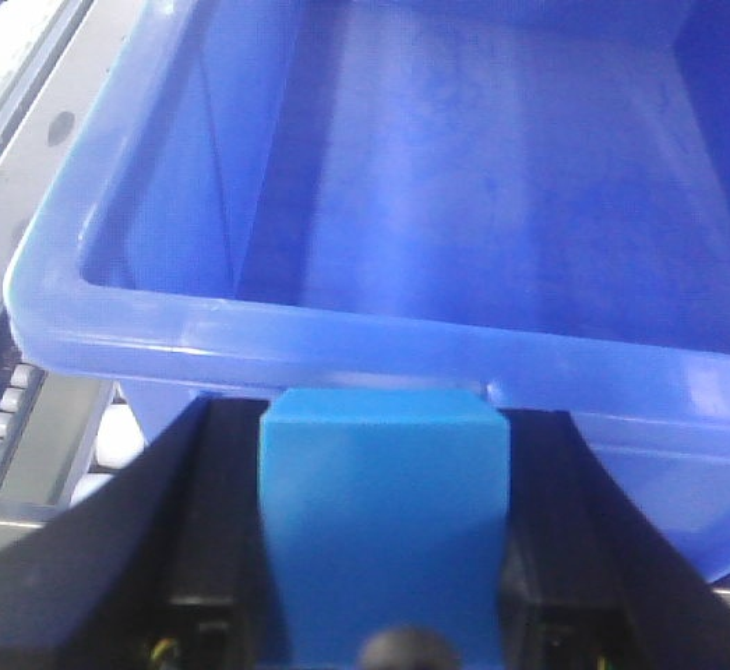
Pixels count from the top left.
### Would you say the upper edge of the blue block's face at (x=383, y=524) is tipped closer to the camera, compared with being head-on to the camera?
Yep.

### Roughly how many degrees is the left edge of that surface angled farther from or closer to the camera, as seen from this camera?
4 degrees closer to the camera.

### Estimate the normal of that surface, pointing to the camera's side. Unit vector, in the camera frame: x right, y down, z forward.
[0.04, 0.08, -1.00]

